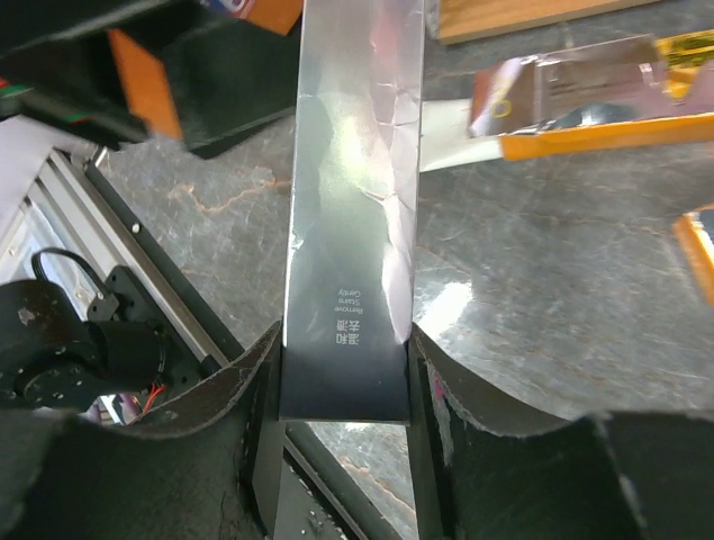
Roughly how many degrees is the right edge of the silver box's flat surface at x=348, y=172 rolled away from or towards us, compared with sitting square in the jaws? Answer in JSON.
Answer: {"direction": "away", "degrees": 2}
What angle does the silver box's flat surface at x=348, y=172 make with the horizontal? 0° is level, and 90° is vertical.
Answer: 29°
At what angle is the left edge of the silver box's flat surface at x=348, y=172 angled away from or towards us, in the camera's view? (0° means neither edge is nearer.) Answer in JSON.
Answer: {"direction": "towards", "degrees": 2}
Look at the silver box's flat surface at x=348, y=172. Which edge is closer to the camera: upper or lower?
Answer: the lower edge
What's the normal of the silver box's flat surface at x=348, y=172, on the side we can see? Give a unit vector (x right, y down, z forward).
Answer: x=0.05, y=-0.11, z=-0.99
